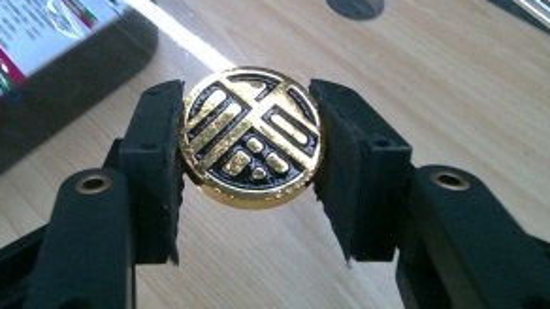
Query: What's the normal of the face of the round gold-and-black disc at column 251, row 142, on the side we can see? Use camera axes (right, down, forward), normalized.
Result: (0.08, -0.39, -0.92)
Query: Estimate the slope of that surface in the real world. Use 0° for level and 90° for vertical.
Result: 8°
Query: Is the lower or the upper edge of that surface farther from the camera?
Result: upper
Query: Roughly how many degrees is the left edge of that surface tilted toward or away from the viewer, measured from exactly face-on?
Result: 2° toward
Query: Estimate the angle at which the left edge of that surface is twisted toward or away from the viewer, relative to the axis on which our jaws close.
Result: 4° away
